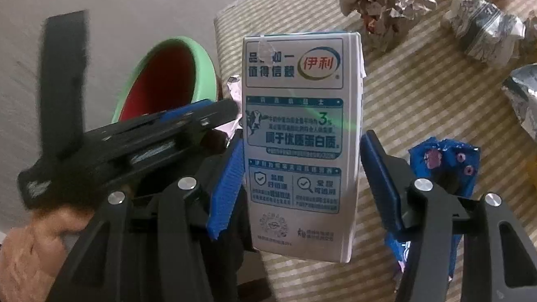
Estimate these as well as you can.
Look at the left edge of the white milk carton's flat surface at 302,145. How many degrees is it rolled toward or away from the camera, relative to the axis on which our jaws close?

away by 16 deg

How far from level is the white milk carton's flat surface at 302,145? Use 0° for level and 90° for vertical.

29 deg

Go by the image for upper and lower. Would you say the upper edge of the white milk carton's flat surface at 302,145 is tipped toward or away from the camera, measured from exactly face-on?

toward

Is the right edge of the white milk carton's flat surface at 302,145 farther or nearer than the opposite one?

nearer

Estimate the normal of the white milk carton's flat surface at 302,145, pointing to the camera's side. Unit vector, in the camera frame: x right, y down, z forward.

[-0.40, 0.26, -0.88]

